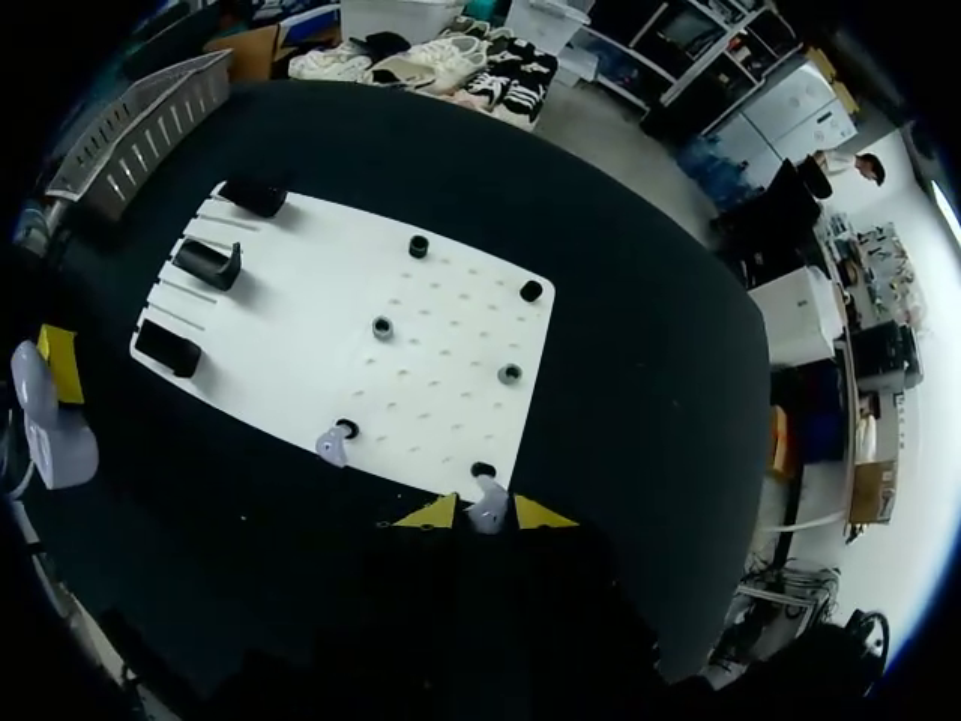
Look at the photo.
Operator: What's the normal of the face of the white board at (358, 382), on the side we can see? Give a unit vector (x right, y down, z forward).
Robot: x=0.26, y=-0.21, z=-0.94
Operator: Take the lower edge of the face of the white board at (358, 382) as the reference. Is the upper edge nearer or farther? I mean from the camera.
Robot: Farther
